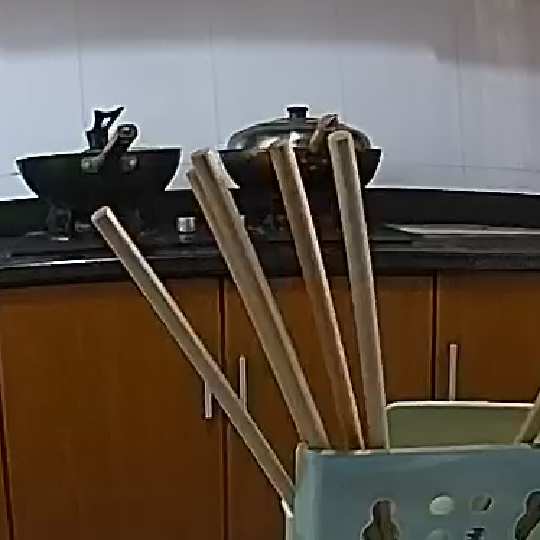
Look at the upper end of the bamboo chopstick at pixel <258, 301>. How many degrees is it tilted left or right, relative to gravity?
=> 21 degrees left
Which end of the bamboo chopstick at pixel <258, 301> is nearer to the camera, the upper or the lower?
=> upper
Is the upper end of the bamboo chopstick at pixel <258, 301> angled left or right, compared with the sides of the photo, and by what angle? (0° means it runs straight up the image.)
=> 23 degrees left
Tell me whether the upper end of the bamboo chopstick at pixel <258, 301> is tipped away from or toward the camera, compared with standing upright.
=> toward
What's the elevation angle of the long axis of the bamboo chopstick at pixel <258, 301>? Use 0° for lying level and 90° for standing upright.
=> 62 degrees
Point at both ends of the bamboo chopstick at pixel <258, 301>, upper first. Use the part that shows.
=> <193, 152> and <319, 453>
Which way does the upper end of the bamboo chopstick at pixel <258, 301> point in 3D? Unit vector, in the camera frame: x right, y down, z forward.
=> x=-0.34, y=-0.85, z=-0.39
